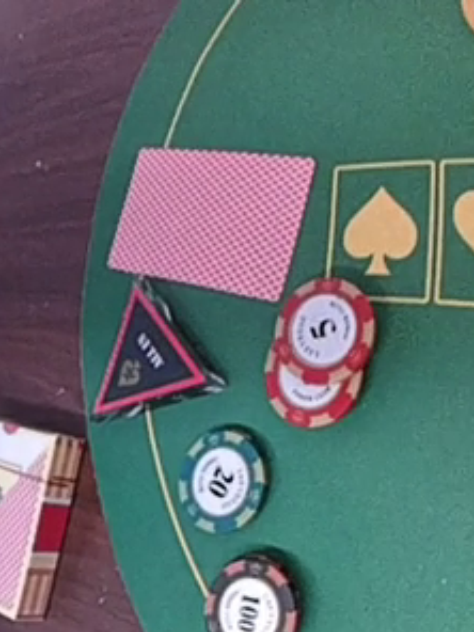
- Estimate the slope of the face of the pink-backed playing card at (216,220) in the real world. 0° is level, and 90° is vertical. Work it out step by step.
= Normal (right, down, forward): (-0.52, -0.27, -0.81)
Up: (-0.52, -0.26, -0.81)
Result: 0°
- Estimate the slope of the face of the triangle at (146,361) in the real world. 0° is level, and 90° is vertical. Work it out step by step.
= Normal (right, down, forward): (-0.52, -0.28, -0.81)
Up: (-0.52, -0.26, -0.81)
Result: 1°
